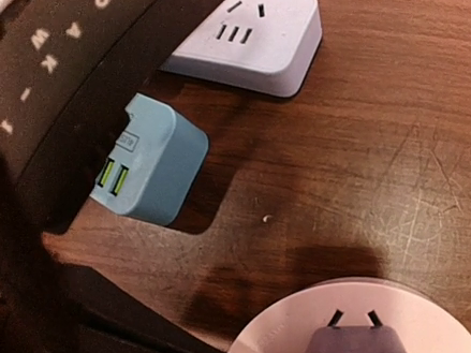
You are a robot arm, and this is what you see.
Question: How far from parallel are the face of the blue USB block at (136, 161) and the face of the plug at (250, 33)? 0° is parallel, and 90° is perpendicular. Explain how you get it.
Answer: Normal (right, down, forward): x=-0.37, y=-0.23, z=-0.90
Other normal: x=-0.35, y=-0.22, z=-0.91
Result: 1°

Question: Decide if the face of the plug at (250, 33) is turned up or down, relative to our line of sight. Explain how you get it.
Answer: Normal (right, down, forward): x=-0.35, y=-0.22, z=-0.91
Result: up

